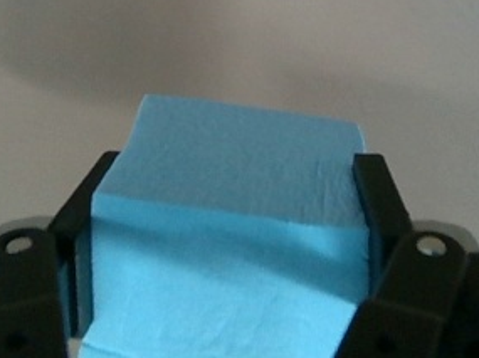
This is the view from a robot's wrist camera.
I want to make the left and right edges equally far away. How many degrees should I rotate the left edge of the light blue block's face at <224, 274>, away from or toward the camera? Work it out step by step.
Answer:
Normal (right, down, forward): (-0.04, 0.45, -0.89)
Result: turn it toward the camera by 4°
